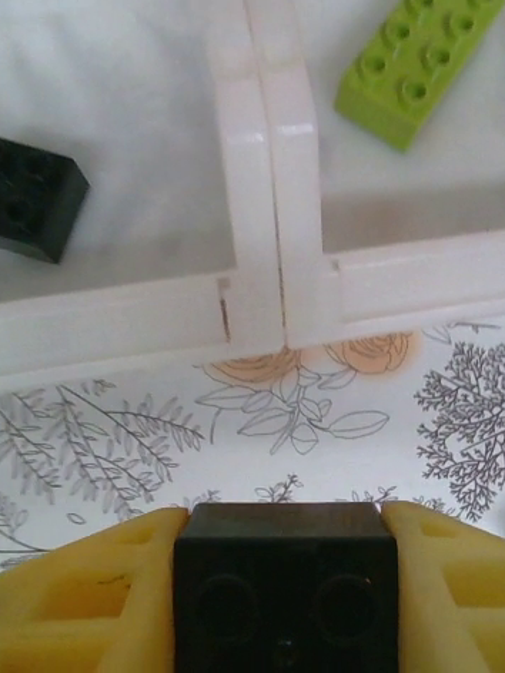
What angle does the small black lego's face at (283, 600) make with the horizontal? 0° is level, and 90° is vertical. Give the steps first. Normal (right, down, forward): [-0.05, -0.02, -1.00]
Up: [0.00, -0.17, -0.99]
Result: 9 degrees
